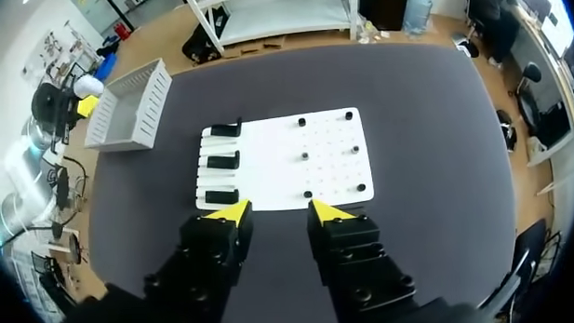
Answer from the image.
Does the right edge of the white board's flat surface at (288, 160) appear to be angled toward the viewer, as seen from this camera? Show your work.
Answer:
Normal (right, down, forward): [-0.19, -0.28, -0.94]
Result: Yes
